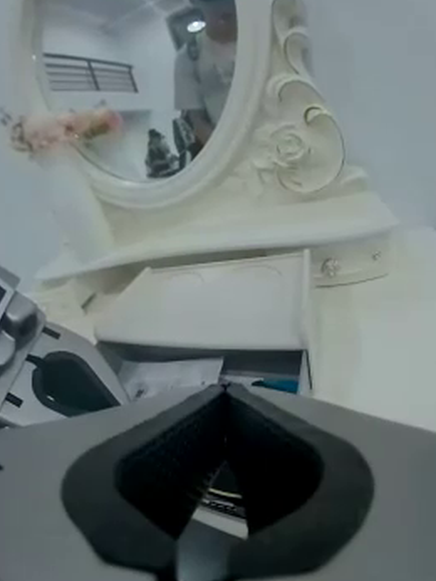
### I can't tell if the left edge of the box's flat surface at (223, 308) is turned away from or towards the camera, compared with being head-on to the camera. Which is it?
away from the camera

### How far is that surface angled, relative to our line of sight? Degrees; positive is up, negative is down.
51

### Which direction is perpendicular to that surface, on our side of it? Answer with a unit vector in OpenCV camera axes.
x=-0.30, y=-0.79, z=-0.54

